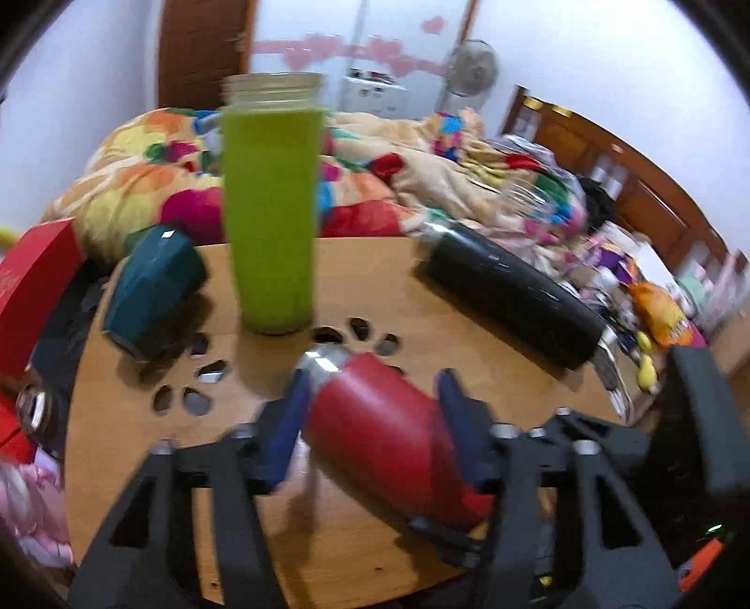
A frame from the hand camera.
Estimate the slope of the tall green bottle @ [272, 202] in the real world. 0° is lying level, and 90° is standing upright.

88°

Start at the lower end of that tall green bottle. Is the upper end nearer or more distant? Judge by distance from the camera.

Nearer

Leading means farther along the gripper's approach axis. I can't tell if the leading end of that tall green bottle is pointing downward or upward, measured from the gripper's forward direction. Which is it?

Down

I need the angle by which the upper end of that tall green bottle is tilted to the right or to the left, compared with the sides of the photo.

Left by 1°

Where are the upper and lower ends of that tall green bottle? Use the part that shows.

[276, 72] and [282, 334]

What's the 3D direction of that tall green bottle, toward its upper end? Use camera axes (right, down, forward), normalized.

[0.16, -0.69, -0.71]

